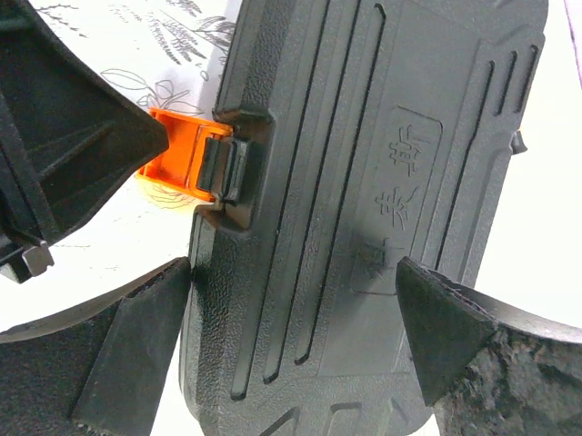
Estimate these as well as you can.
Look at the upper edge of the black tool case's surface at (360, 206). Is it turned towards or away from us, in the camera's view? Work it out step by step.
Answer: Normal (right, down, forward): x=0.38, y=0.17, z=-0.91
Result: towards
